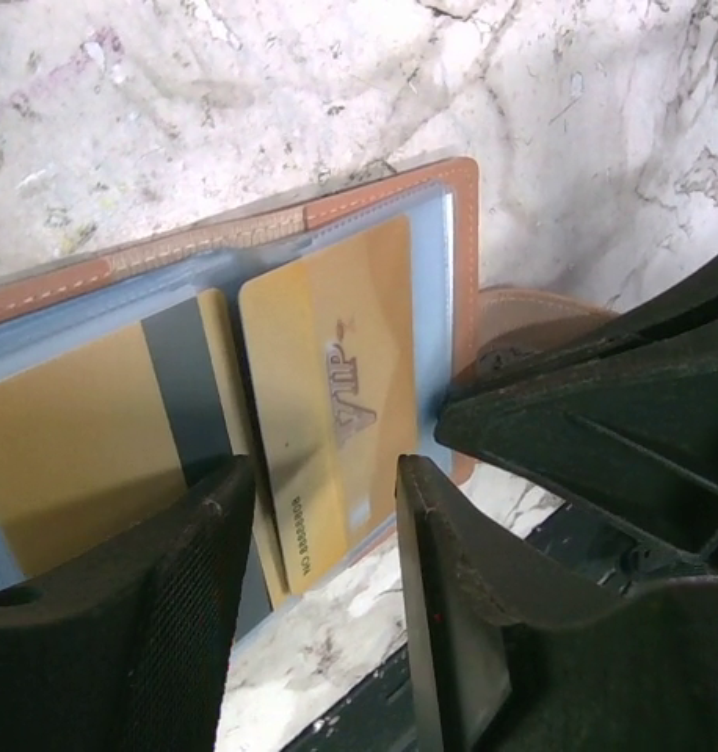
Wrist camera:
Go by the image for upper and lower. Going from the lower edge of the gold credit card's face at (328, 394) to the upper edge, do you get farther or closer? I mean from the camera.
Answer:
Closer
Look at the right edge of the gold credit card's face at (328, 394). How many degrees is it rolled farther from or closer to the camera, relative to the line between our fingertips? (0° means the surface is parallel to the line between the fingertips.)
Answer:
Farther by 46 degrees
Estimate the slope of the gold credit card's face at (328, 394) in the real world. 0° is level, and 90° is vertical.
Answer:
5 degrees
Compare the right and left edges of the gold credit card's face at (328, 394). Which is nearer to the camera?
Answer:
Left
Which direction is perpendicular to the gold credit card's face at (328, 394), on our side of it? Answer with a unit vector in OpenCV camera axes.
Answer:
[0.73, 0.26, -0.63]
